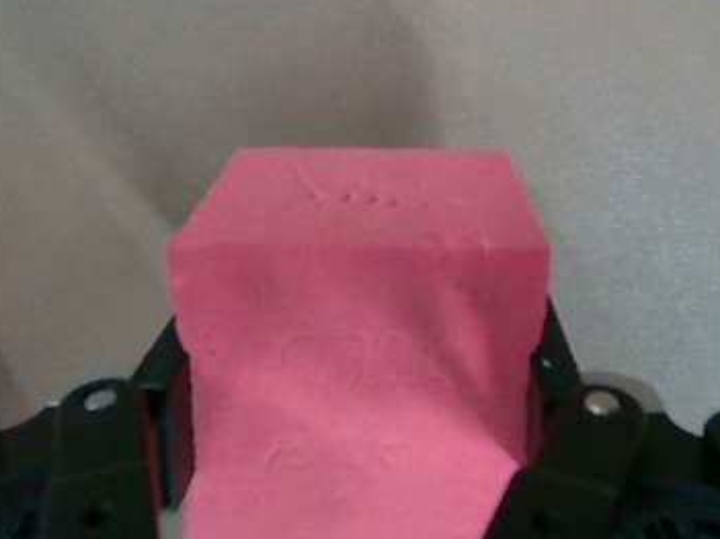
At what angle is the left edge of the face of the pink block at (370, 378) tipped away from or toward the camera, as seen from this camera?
1 deg away.
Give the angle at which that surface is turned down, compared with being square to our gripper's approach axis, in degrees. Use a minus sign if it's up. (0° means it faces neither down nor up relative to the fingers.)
6
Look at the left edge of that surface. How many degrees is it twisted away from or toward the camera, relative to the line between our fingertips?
2 deg toward.
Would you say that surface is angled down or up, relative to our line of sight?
Down.
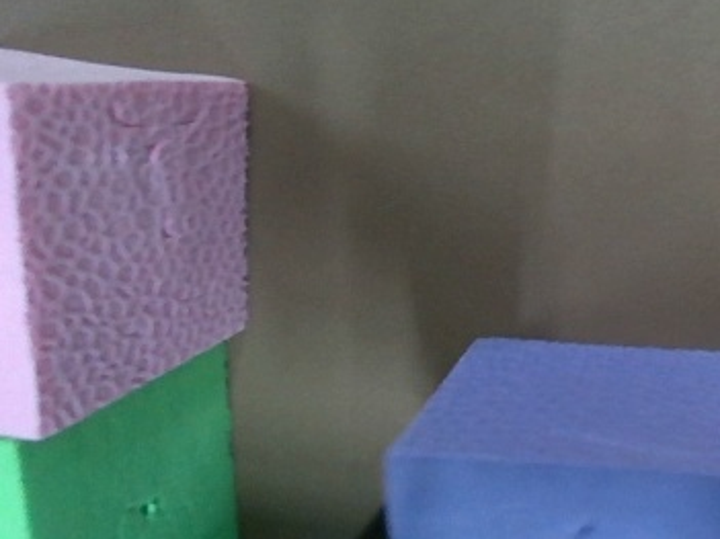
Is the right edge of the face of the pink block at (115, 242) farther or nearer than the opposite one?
Farther.
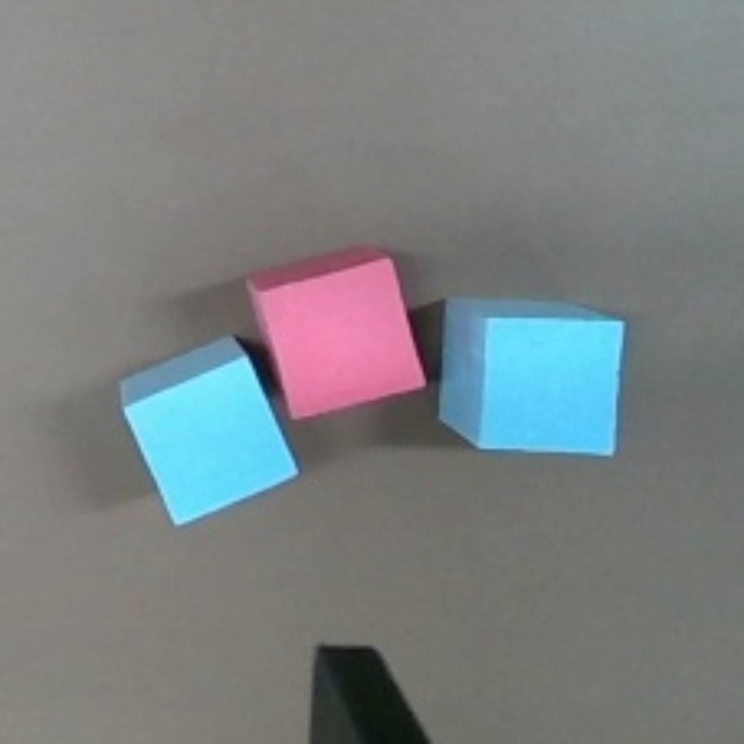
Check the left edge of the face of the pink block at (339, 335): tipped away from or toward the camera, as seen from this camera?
Toward.
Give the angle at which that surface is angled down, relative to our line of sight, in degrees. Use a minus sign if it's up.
10
